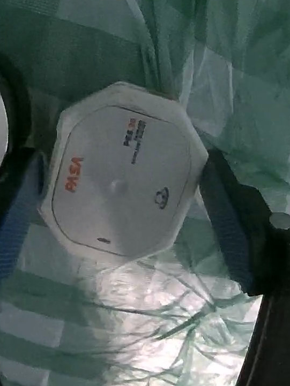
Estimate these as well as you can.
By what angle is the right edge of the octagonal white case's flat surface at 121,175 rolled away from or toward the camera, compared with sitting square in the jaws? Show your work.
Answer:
Normal (right, down, forward): x=0.04, y=0.40, z=-0.92
Line between the fingertips: x=1.00, y=-0.01, z=0.07
Result: Toward by 2°
